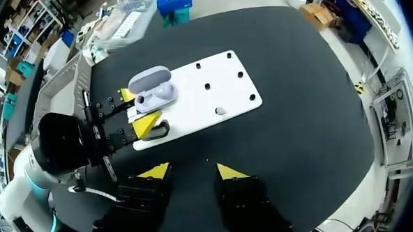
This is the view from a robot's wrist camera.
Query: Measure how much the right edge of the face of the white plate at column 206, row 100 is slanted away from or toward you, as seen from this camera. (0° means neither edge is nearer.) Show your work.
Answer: Normal (right, down, forward): [-0.07, -0.27, -0.96]
Result: Toward by 4°.
